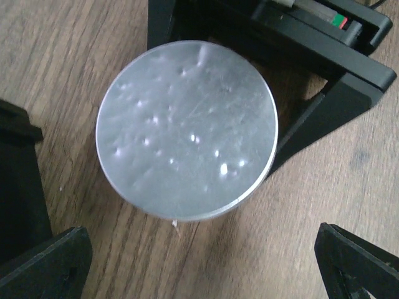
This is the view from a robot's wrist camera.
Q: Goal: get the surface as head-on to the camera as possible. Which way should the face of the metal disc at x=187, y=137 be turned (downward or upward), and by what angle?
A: turn it 16 degrees downward
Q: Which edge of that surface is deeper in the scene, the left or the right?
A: the left edge
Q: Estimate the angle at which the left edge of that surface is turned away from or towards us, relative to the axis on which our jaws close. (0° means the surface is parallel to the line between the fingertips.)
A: 4 degrees away from us
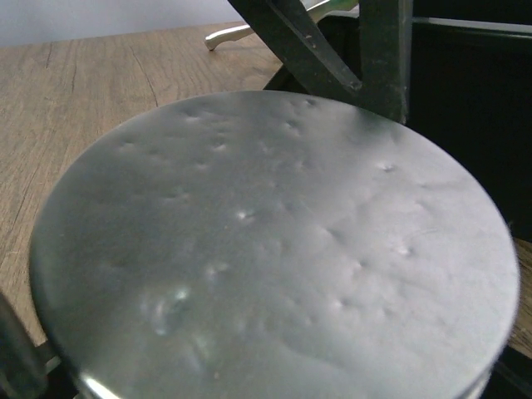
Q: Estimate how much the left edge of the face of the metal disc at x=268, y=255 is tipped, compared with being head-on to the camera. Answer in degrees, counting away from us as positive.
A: -1
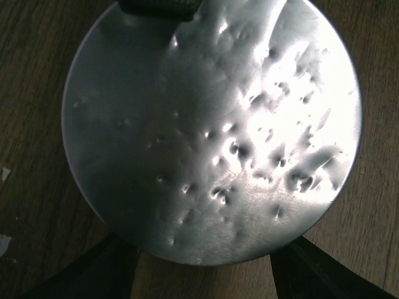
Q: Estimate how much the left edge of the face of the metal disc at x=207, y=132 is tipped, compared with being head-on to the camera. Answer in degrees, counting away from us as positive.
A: -2
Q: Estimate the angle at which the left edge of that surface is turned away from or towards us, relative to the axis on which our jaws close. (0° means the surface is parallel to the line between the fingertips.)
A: 1 degree towards us
